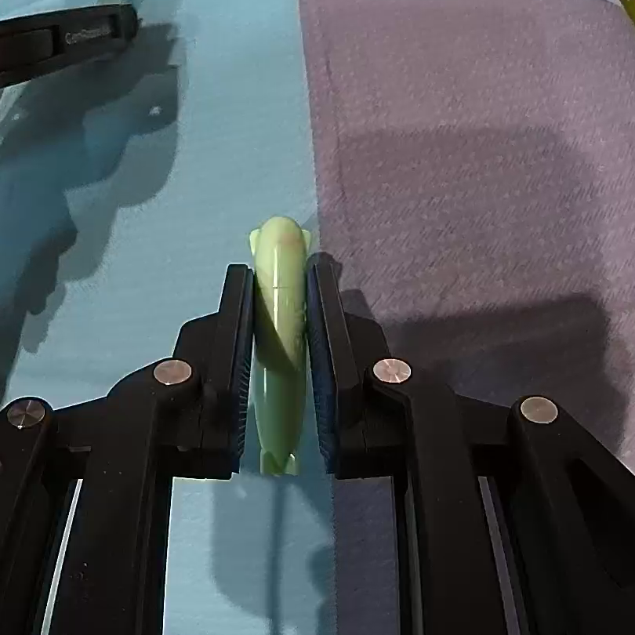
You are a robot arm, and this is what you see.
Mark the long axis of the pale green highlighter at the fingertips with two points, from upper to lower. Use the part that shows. (281, 217) and (278, 474)
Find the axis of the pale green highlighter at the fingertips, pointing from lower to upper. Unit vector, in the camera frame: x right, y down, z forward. x=0.00, y=-1.00, z=-0.06
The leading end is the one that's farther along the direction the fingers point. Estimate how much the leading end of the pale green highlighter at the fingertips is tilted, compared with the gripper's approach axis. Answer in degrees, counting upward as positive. 59
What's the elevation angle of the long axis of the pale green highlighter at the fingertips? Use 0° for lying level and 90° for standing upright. 14 degrees
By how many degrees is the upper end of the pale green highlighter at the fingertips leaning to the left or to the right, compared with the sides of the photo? right by 1 degree
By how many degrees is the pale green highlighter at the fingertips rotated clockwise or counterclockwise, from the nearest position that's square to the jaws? CW by 1 degree
